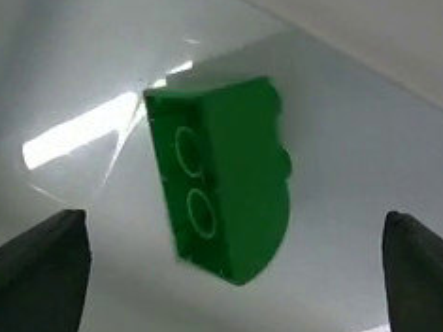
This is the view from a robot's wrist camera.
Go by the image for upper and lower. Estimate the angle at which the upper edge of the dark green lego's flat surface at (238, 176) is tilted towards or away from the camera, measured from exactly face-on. 1 degree away from the camera
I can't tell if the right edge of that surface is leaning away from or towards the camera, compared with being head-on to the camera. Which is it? away from the camera
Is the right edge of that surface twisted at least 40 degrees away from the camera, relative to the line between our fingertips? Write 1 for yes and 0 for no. 1
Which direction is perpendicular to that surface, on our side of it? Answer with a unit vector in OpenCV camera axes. x=0.80, y=-0.02, z=-0.61
